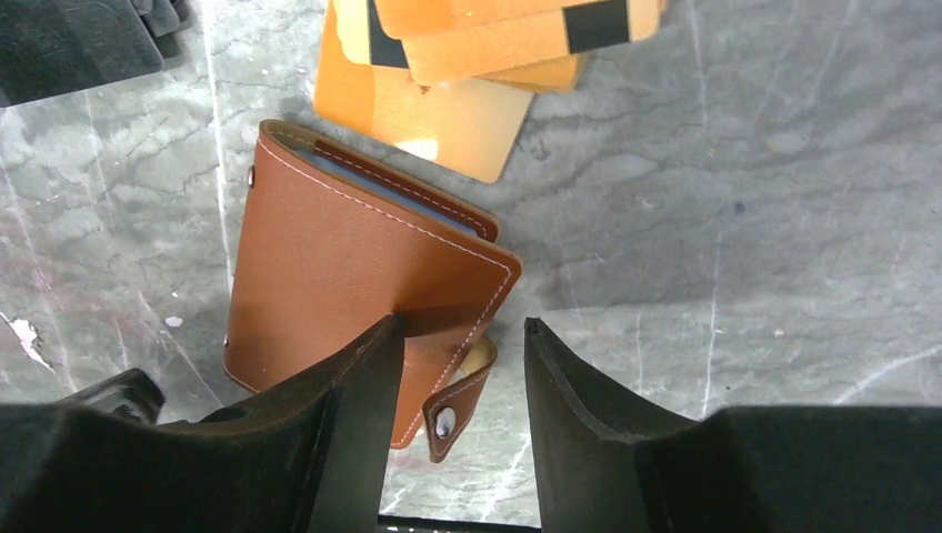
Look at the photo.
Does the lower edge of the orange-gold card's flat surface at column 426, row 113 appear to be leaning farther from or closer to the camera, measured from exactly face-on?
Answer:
Farther from the camera.
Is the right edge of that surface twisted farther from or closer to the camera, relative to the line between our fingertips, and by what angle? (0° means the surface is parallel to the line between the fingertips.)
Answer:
9 degrees closer to the camera.
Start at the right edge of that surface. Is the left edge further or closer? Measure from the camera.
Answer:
Further.
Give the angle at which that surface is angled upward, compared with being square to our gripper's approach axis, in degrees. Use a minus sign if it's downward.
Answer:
14
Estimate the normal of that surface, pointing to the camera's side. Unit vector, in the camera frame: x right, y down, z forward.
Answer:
[-0.17, 0.58, -0.80]
